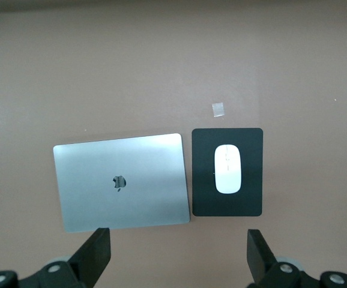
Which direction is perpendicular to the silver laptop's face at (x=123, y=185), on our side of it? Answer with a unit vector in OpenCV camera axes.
(-0.11, 0.07, -0.99)
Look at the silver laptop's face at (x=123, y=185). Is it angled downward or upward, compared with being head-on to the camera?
Down.
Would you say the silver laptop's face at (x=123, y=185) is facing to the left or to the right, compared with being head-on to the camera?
Left.
